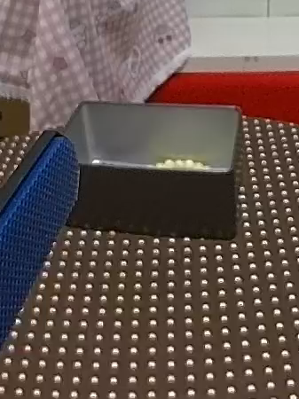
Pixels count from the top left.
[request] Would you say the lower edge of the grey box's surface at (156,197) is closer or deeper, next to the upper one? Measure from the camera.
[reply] deeper
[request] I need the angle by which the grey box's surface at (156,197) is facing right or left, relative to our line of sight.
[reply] left by 14°
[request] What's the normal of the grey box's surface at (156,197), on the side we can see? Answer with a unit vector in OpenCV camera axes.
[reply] (-0.19, 0.64, -0.75)
